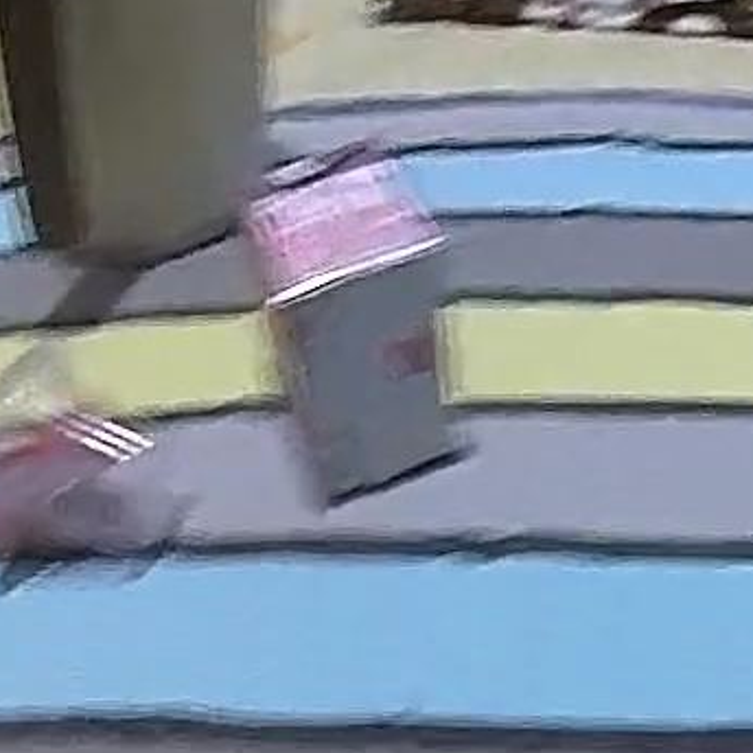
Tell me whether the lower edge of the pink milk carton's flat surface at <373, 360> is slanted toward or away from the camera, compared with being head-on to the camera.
away from the camera
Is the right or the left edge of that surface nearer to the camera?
the left edge
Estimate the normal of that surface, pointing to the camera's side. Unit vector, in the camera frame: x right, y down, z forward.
[0.28, 0.41, -0.87]
